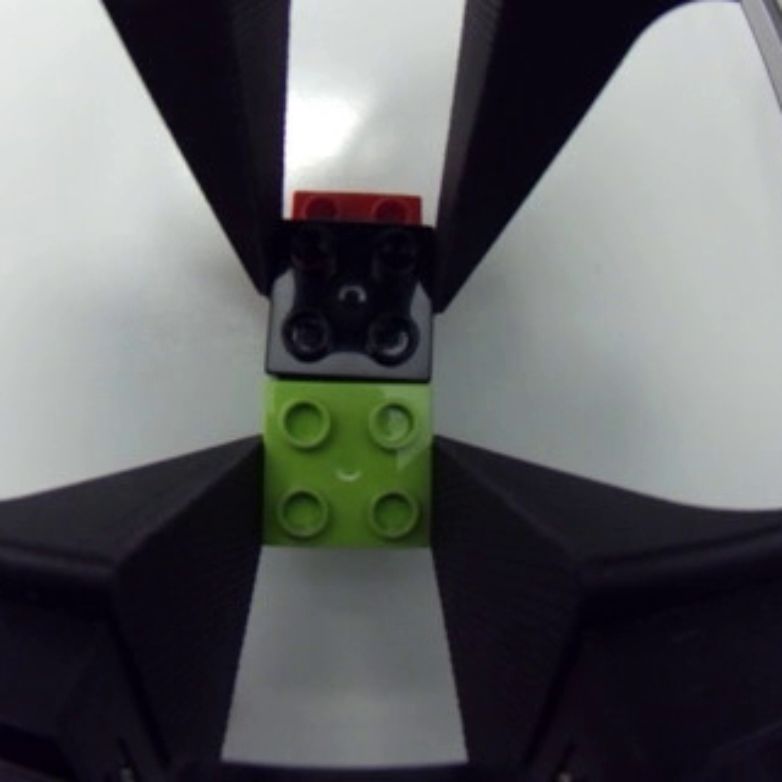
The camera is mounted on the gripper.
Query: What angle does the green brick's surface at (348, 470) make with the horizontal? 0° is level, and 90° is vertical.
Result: 1°
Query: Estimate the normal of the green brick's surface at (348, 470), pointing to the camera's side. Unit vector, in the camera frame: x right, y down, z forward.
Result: [0.14, -0.09, -0.99]
